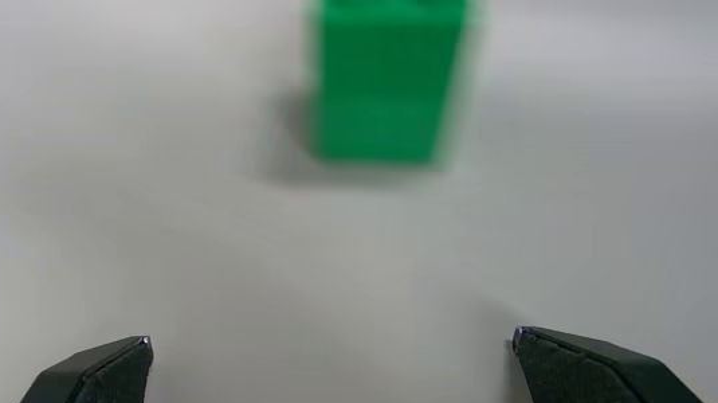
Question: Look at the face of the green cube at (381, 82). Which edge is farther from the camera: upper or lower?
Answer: lower

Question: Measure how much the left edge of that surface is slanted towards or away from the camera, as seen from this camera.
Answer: 3° away

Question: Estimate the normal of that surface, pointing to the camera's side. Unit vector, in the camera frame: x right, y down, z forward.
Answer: (-0.07, 0.74, -0.66)

